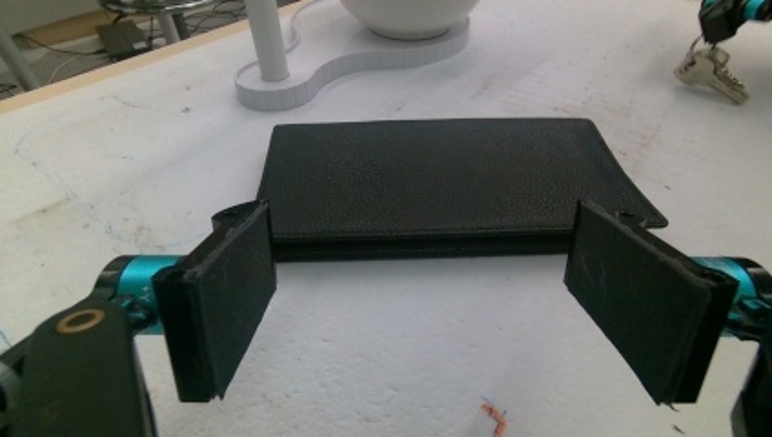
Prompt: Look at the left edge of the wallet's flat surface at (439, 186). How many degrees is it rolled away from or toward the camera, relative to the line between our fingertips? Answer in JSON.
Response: {"direction": "toward", "degrees": 1}

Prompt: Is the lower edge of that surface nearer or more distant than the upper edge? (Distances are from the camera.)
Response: Nearer.

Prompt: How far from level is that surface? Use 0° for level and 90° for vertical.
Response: 1°.

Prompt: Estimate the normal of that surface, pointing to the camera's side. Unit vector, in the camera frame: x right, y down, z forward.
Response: (0.01, -0.70, -0.72)

